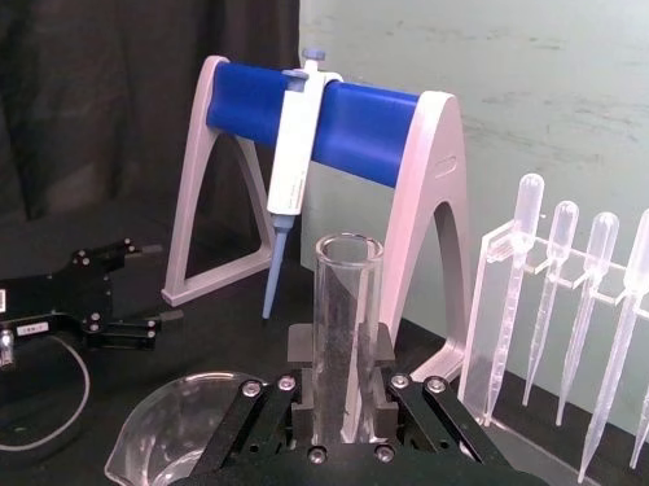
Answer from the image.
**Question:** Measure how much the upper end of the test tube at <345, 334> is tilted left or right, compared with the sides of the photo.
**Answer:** right by 3°

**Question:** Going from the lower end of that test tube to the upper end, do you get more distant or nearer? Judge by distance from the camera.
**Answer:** nearer

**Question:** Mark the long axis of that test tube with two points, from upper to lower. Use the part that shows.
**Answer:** <350, 234> and <340, 446>

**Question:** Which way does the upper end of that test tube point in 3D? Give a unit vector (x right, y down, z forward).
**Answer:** (0.03, -0.93, -0.35)

